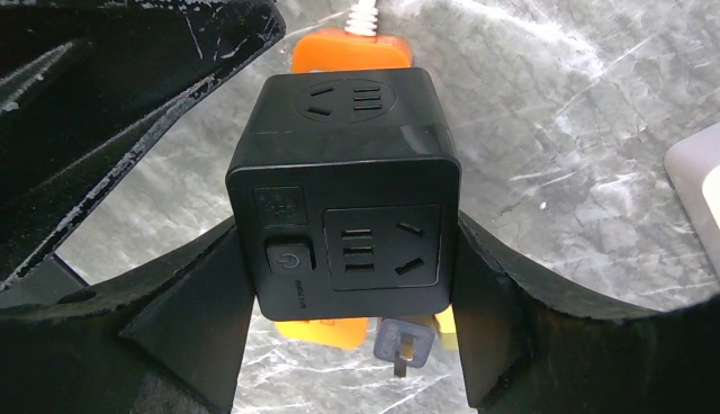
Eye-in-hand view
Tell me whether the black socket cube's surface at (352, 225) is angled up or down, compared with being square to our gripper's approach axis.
up

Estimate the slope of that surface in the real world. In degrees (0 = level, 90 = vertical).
11 deg

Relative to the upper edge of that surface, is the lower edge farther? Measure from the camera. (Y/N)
Y

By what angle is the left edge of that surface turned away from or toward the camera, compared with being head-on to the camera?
away by 1 deg

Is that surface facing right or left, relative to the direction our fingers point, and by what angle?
right by 2 deg

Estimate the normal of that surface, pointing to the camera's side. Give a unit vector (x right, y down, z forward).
x=0.00, y=0.58, z=-0.81

